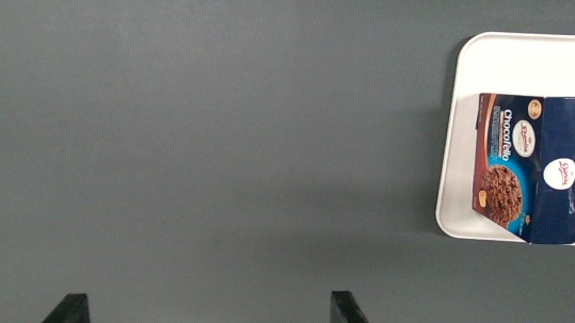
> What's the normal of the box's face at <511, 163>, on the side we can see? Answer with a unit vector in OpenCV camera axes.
(-1.00, -0.03, -0.04)
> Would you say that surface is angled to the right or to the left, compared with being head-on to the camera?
left
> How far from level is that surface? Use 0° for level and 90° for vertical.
87°
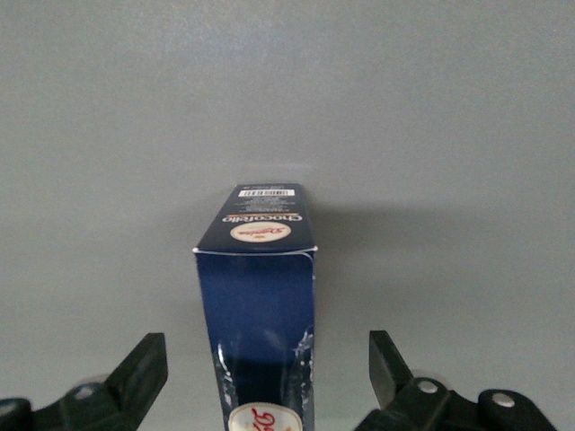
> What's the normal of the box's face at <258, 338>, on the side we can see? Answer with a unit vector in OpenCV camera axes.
(-0.05, 0.31, -0.95)
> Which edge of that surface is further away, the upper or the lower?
lower
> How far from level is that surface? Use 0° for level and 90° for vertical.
3°
